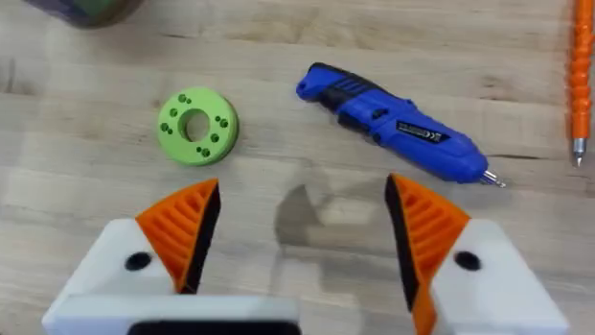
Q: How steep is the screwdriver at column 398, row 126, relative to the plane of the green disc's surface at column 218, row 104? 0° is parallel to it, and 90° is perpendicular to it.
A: 3°
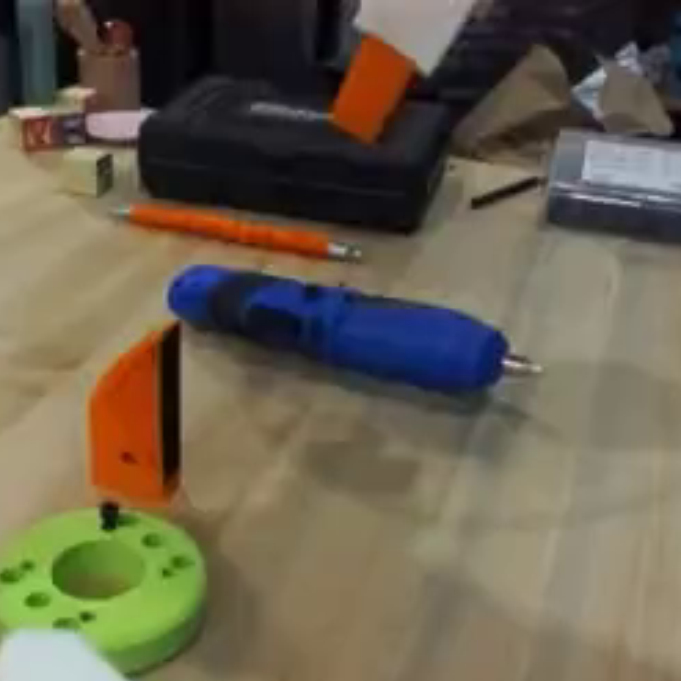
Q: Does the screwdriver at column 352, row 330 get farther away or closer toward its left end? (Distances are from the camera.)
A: farther away
